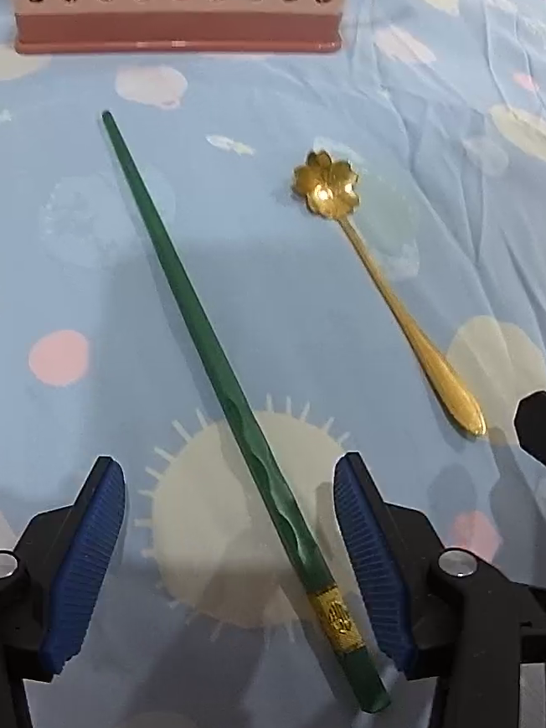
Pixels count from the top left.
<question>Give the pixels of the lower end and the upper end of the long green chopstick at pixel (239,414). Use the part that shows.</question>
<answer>(379,710) and (104,111)</answer>
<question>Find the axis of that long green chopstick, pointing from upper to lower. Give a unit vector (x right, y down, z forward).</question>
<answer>[0.42, 0.84, -0.35]</answer>
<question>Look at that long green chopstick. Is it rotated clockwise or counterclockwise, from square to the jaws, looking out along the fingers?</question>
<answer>counterclockwise</answer>
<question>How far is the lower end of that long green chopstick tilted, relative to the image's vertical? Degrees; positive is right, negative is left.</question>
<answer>25</answer>
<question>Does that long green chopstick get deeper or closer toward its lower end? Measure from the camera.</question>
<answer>closer</answer>
